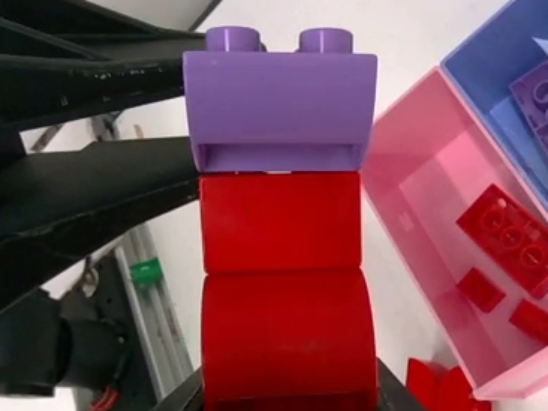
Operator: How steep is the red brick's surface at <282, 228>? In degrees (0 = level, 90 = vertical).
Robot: 46 deg
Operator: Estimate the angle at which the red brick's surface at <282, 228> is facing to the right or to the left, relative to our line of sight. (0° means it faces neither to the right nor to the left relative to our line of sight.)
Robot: Right by 3 deg
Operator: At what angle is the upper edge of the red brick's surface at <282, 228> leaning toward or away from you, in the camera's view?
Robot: Toward by 4 deg
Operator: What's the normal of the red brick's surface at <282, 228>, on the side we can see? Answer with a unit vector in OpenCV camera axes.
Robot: [0.03, 0.04, -1.00]
